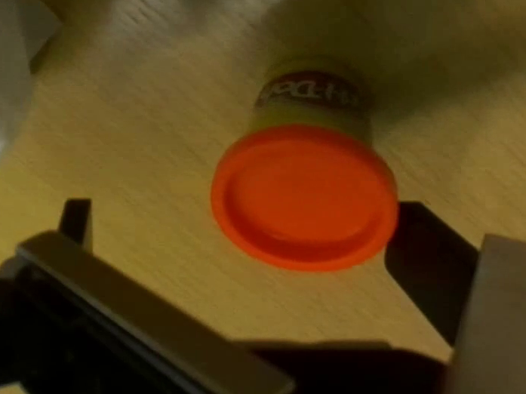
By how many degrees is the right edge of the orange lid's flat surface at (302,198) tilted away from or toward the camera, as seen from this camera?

5° toward

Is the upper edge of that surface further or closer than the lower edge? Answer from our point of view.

closer

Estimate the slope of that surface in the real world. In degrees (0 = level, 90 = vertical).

4°

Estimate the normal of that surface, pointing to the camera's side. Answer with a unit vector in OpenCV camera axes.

[-0.12, 0.63, -0.76]

